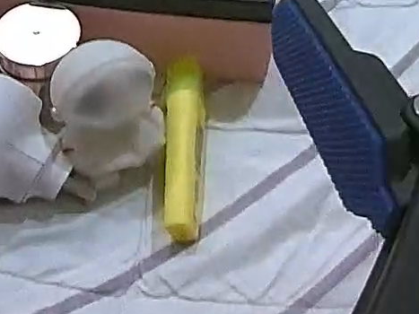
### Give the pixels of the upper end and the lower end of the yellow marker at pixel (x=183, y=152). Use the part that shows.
(x=184, y=59) and (x=179, y=245)

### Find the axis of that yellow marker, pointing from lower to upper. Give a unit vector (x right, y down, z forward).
[-0.03, -0.87, 0.49]

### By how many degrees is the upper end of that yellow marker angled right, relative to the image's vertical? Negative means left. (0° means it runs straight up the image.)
1

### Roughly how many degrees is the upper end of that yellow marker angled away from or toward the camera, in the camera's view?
Away by 31°.

